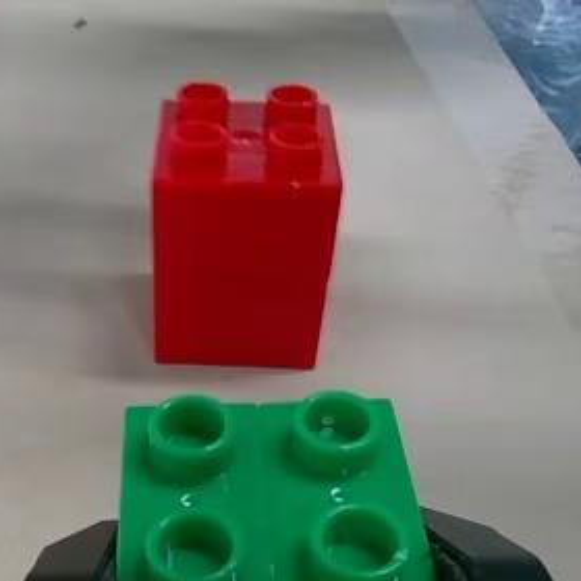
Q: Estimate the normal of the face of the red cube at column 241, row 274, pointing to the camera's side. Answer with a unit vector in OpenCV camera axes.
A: (0.08, 0.52, -0.85)
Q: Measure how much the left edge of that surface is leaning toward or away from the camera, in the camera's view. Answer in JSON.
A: {"direction": "toward", "degrees": 3}
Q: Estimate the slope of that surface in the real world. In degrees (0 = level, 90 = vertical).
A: 87°
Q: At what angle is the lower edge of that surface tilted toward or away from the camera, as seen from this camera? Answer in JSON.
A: {"direction": "away", "degrees": 30}
